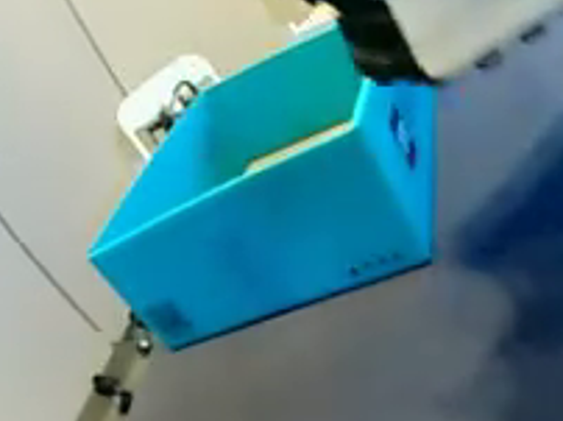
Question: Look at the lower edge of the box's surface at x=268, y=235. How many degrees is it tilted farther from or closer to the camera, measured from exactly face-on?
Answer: 39 deg farther

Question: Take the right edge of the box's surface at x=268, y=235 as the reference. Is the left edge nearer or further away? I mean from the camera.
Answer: further away

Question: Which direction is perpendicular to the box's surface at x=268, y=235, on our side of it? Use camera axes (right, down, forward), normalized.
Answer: x=-0.18, y=0.58, z=-0.79

